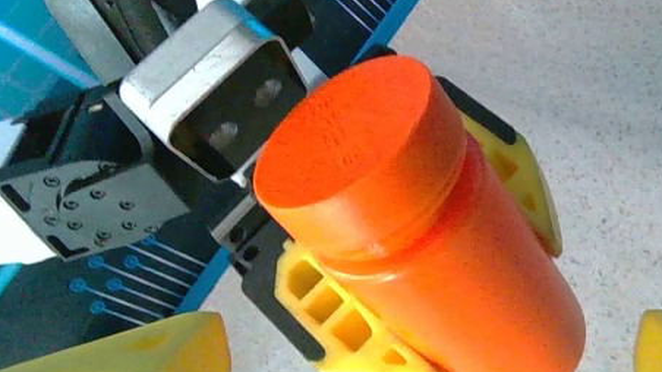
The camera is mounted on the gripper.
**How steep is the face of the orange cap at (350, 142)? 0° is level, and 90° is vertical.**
15°.

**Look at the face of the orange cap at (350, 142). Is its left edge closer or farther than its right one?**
Farther.

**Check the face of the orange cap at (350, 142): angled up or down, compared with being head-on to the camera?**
Up.

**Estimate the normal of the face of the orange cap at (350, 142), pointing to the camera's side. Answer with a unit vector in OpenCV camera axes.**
[-0.53, -0.65, -0.54]

